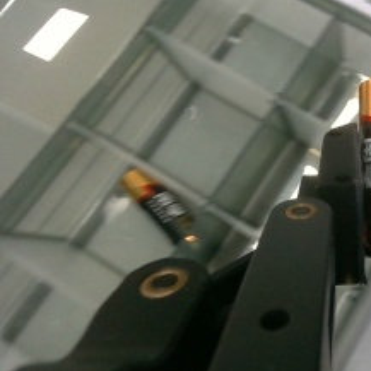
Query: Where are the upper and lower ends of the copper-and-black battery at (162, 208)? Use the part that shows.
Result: (129, 171) and (194, 242)
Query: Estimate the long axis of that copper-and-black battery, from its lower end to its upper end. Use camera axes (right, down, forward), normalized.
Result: (-0.59, -0.70, 0.40)
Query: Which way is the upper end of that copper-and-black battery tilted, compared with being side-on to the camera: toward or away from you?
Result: Away from me.
